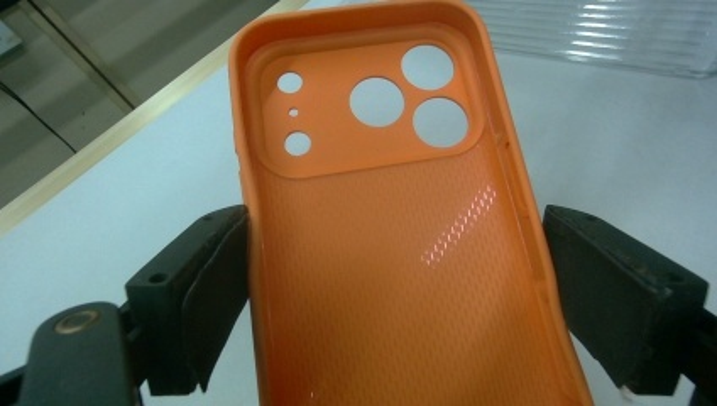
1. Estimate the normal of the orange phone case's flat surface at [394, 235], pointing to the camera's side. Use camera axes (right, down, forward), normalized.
(0.00, -0.26, -0.97)
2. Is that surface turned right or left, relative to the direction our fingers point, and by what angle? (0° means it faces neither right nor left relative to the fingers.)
0°
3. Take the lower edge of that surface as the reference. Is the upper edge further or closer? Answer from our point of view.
further
